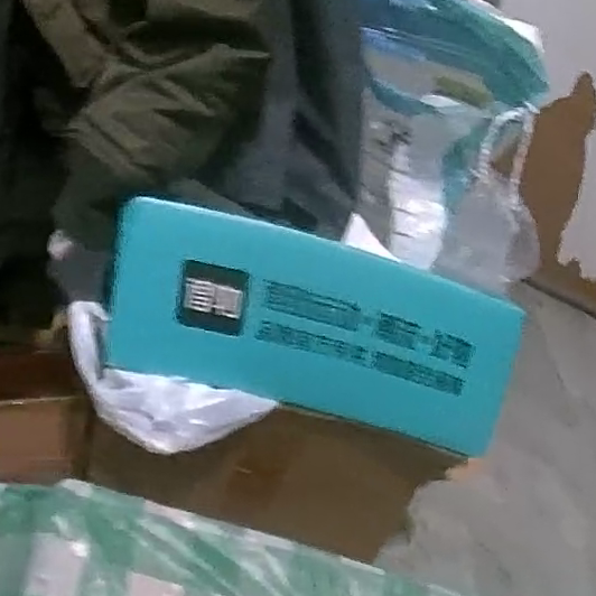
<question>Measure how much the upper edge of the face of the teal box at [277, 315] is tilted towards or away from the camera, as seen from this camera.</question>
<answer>17° towards.</answer>
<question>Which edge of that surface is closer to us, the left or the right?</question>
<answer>Left.</answer>
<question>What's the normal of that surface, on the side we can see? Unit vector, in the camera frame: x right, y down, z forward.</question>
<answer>(0.21, 0.26, -0.94)</answer>
